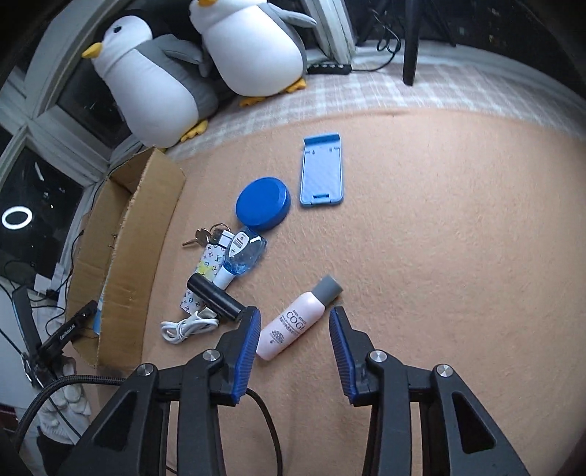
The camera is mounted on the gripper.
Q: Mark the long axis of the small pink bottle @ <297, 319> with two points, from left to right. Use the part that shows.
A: <257, 355> and <336, 281>
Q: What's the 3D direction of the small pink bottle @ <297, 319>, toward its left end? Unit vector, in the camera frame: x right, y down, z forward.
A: x=-0.72, y=0.68, z=-0.14
